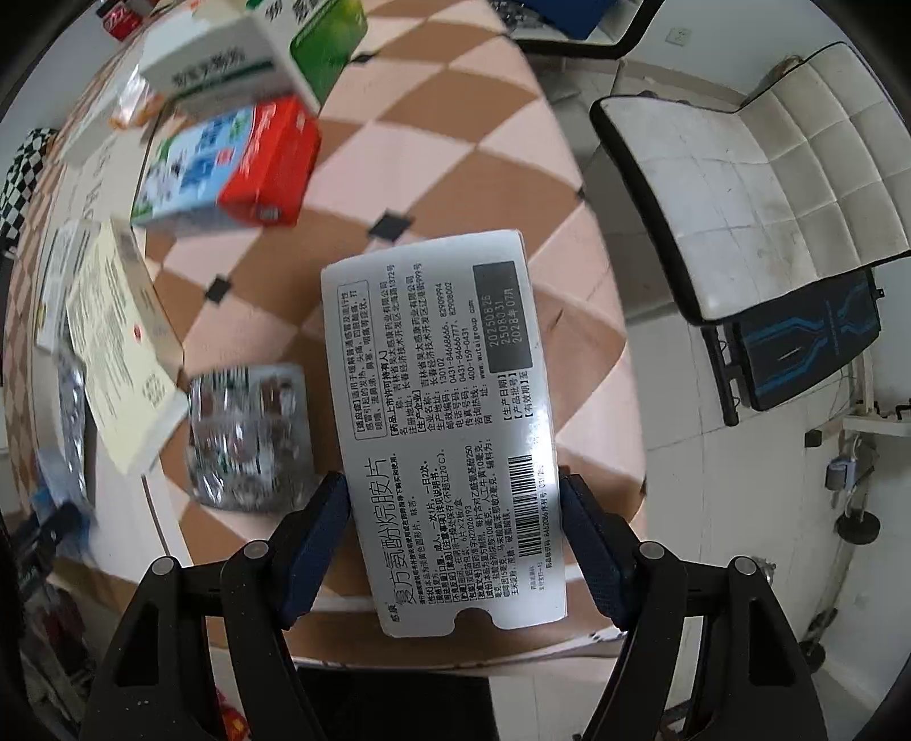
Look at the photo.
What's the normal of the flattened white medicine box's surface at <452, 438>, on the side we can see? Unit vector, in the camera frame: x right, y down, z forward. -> x=0.00, y=-0.04, z=-1.00
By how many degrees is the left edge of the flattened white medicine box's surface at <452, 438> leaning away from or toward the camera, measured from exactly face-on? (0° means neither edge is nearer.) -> 0 degrees
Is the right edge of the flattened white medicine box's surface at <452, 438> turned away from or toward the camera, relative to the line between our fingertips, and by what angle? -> 0 degrees
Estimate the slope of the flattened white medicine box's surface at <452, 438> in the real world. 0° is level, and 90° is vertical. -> 3 degrees
